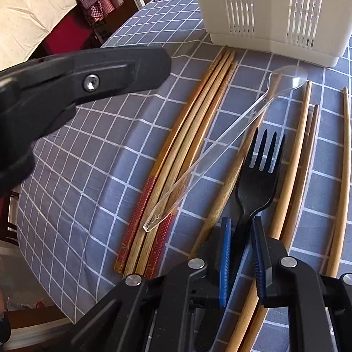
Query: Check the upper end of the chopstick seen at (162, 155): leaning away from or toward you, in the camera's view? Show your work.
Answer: Ends: upper (225, 47); lower (118, 272)
Axis, lower to upper (right, down, forward): (0.41, -0.91, 0.12)
Result: Away.
